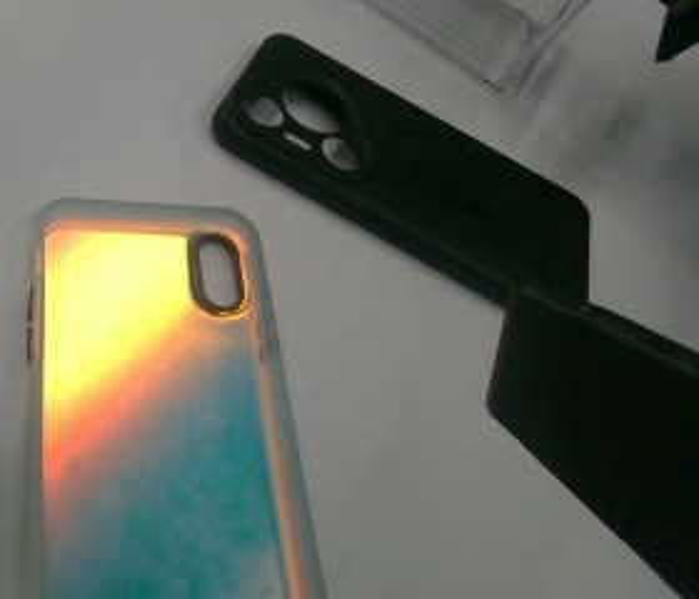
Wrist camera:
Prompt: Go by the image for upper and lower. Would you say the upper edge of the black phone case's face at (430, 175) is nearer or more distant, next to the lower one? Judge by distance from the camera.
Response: More distant

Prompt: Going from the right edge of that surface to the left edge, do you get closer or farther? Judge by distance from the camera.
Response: Closer

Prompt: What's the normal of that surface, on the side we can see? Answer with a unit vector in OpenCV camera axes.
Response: x=0.50, y=-0.45, z=-0.74

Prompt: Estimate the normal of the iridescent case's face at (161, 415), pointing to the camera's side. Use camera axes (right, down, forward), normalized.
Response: x=0.50, y=-0.45, z=-0.74

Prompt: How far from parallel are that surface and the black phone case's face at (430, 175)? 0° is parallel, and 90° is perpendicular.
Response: 0 degrees

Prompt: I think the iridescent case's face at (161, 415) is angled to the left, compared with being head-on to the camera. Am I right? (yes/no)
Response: No

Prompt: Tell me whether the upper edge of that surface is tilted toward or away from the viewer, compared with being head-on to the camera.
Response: Away

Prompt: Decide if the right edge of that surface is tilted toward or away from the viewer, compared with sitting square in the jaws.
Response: Away

